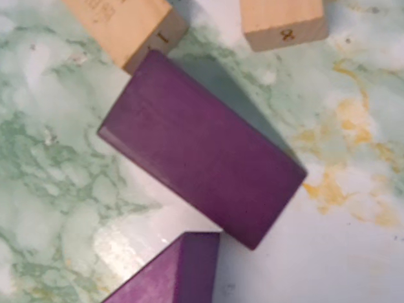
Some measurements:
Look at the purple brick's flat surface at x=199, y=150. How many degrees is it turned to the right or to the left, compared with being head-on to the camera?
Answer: 0 degrees
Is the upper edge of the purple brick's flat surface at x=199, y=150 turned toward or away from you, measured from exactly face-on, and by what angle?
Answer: toward by 1 degree
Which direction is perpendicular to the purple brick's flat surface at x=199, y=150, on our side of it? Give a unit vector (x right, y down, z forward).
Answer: (0.00, 0.02, -1.00)
